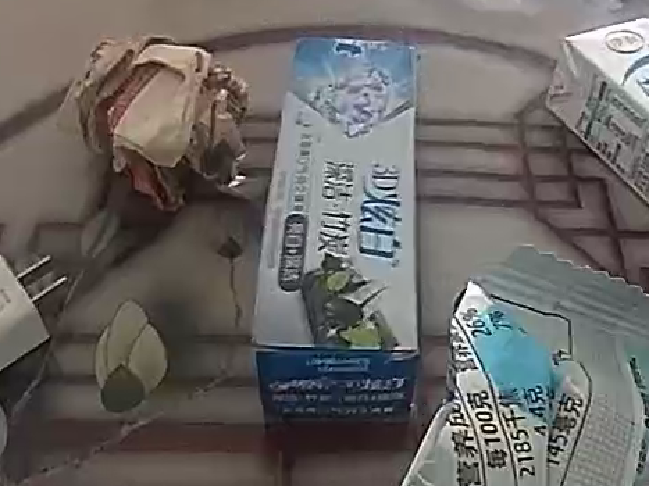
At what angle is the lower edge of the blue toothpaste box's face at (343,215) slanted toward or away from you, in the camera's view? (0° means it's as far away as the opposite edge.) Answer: 43 degrees toward
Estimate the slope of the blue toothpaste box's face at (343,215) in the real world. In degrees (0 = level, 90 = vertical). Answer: 1 degree
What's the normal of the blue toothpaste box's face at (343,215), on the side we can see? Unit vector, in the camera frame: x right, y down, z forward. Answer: [-0.01, -0.66, -0.75]
